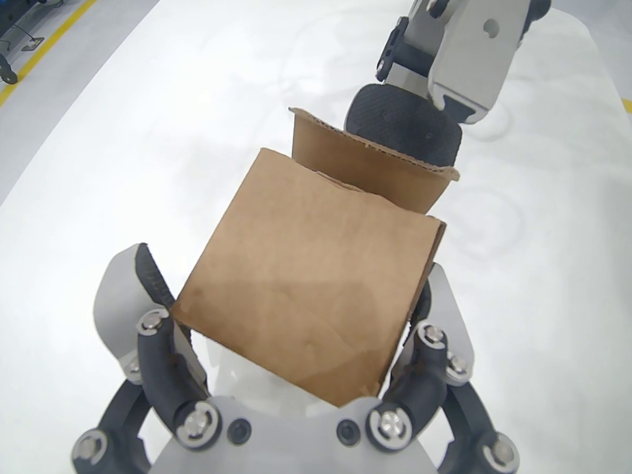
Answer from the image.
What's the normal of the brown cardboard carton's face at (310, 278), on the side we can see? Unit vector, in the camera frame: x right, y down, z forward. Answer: x=0.08, y=-0.41, z=-0.91
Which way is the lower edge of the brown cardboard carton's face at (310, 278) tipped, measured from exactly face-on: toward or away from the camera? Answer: toward
